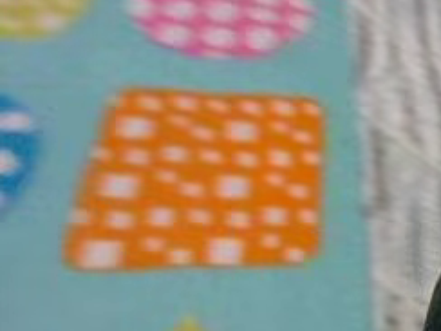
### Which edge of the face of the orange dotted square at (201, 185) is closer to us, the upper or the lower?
The lower edge

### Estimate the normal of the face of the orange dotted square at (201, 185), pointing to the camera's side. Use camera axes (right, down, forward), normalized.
x=0.02, y=-0.64, z=-0.77

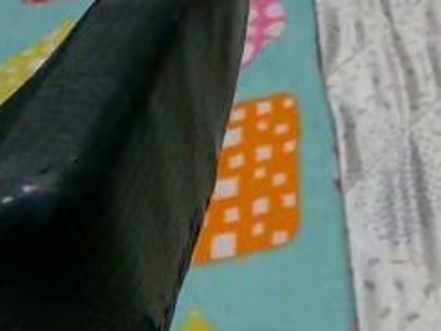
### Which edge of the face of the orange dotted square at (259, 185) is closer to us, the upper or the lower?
The lower edge

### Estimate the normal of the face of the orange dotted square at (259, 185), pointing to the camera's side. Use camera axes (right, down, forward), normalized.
x=-0.29, y=-0.62, z=-0.73

